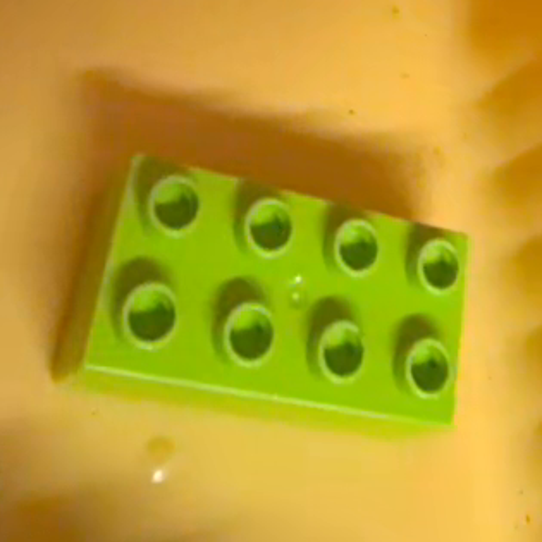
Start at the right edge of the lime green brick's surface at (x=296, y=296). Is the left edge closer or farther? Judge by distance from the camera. Closer
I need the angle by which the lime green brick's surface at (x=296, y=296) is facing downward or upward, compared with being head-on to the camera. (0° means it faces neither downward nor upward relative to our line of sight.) 10 degrees up
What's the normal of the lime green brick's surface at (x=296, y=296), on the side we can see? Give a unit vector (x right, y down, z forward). x=0.32, y=-0.17, z=-0.93
